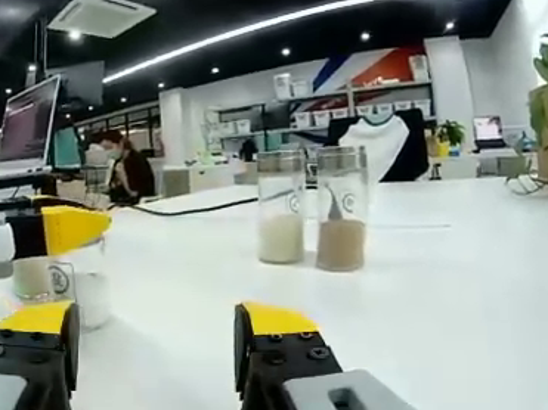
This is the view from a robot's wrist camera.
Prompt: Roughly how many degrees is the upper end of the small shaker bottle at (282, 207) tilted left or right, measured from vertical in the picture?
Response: right by 2°

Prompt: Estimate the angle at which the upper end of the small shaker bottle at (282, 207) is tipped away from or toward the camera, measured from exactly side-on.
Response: toward the camera by 10°

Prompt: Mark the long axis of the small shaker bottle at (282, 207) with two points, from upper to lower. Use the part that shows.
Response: (283, 151) and (278, 263)

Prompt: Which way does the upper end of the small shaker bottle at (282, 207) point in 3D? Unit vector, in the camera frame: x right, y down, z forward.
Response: [0.03, -0.99, -0.17]

